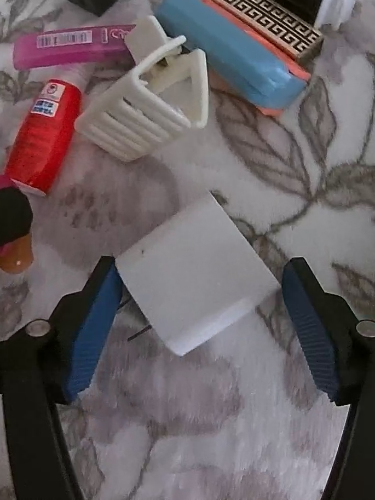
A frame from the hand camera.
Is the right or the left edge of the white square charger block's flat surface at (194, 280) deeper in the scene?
the left edge
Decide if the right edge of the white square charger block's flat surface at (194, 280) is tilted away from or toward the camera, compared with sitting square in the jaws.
toward the camera
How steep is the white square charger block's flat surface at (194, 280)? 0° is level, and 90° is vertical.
2 deg
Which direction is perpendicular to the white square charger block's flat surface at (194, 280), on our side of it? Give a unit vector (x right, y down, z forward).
(-0.19, -0.02, -0.98)
